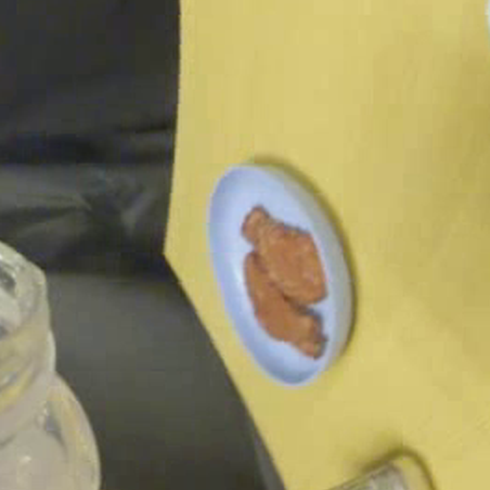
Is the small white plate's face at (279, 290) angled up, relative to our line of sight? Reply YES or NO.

NO

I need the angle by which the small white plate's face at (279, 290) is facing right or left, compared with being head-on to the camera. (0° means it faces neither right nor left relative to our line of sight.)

left by 62°

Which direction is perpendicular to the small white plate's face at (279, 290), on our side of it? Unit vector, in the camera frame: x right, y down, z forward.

(-0.89, 0.15, -0.42)

